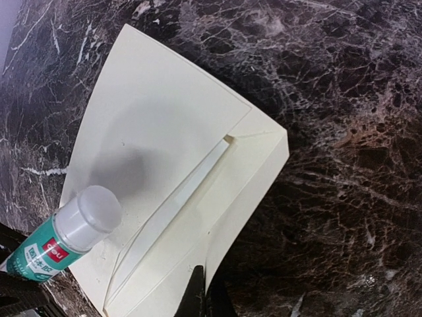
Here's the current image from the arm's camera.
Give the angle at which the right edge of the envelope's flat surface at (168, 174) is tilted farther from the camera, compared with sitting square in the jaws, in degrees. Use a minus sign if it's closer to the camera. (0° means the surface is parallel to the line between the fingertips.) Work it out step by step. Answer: Normal (right, down, forward): (-0.46, 0.03, -0.89)
Line between the fingertips: (1.00, -0.01, 0.02)
Result: -29
